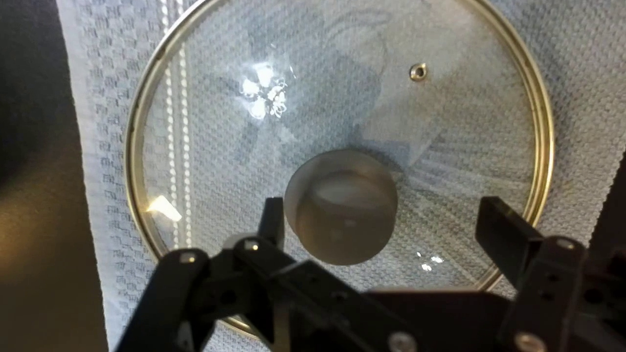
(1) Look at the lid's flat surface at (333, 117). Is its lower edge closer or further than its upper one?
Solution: further
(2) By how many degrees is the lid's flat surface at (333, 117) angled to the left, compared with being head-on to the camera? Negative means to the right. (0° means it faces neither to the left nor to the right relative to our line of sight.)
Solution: -4
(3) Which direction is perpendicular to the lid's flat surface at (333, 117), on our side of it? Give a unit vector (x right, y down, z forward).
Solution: x=0.01, y=0.34, z=-0.94
